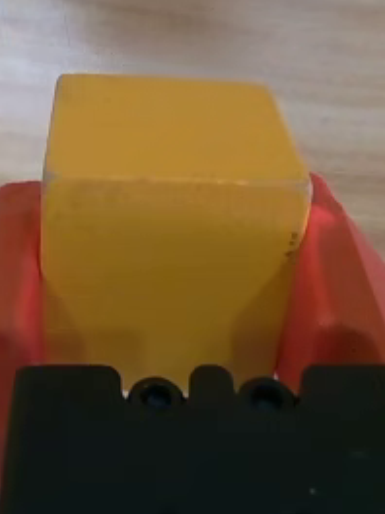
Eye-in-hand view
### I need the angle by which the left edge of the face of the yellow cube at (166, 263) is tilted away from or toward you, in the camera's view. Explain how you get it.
Normal (right, down, forward): x=0.11, y=0.56, z=-0.82
Result: 6 degrees toward.

